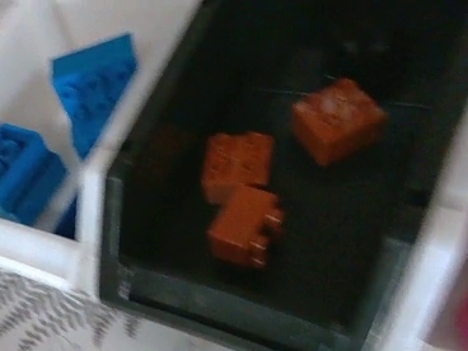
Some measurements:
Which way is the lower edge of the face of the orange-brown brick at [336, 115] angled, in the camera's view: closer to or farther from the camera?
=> Closer.
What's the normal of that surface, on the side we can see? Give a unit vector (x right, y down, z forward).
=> x=-0.14, y=-0.46, z=-0.88
